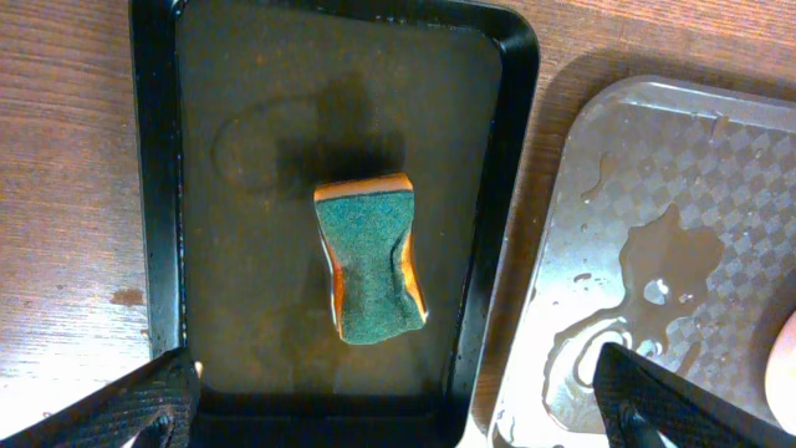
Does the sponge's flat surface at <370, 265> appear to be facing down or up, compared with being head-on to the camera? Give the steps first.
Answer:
Normal (right, down, forward): [0.17, 0.29, -0.94]
Result: Down
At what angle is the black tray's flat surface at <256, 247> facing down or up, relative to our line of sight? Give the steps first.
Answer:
Normal (right, down, forward): [0.13, 0.28, -0.95]
Result: Down by 20°
